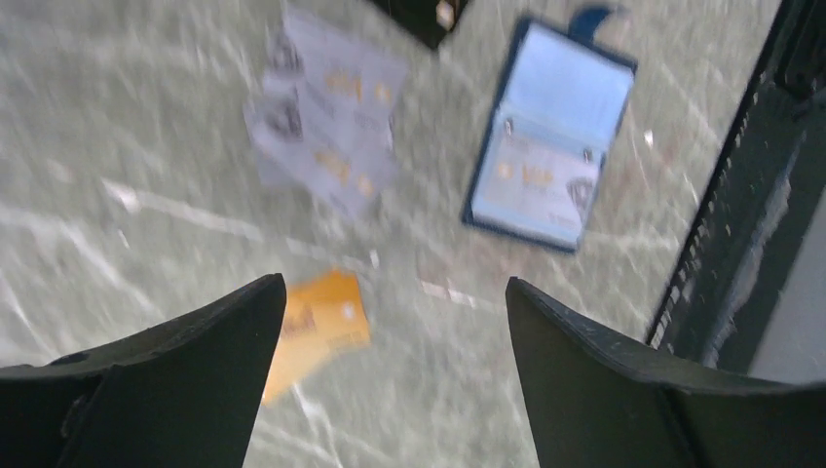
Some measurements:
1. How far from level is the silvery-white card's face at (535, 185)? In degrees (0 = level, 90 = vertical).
1 deg
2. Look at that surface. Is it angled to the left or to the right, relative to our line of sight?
Right
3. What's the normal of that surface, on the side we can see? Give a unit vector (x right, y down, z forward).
(0.21, 0.14, -0.97)
